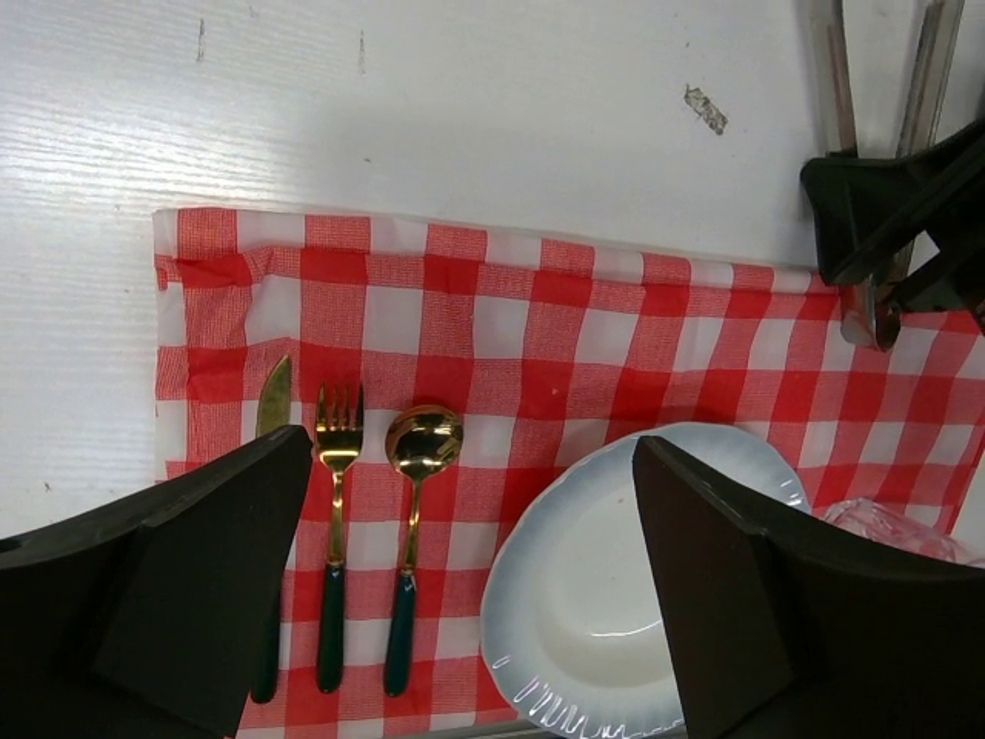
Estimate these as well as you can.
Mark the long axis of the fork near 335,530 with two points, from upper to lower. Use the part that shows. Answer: 341,385 and 330,692
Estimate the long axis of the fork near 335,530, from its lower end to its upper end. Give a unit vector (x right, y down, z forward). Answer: x=0.10, y=-0.96, z=-0.26
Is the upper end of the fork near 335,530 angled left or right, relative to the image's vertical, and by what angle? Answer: right by 2°
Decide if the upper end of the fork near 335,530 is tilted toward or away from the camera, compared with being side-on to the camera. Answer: toward the camera
